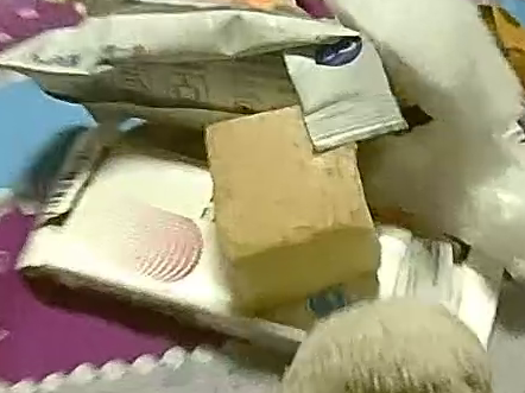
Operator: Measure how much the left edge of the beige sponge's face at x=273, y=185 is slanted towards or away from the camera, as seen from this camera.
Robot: 4° away
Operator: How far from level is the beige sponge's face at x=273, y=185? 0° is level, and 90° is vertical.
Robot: 21°
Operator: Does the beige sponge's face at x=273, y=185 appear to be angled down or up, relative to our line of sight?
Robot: up
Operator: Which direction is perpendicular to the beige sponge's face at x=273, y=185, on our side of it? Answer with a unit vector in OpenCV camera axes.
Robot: [-0.07, -0.45, -0.89]
